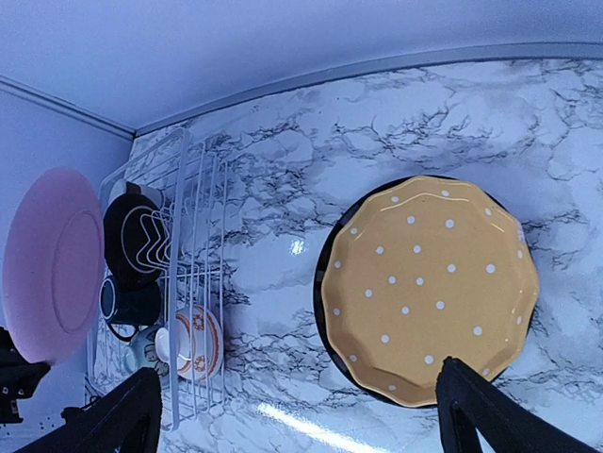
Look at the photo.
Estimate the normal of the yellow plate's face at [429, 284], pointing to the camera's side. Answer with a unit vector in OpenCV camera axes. (-0.63, -0.20, -0.75)
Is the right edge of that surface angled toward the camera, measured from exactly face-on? yes
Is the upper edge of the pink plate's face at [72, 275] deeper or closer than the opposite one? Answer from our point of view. closer
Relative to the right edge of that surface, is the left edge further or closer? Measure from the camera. closer
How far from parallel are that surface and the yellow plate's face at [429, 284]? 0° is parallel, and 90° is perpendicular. 43°
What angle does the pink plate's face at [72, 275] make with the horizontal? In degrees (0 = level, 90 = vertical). 48°
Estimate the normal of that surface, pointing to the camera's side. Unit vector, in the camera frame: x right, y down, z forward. (0.99, 0.12, 0.11)
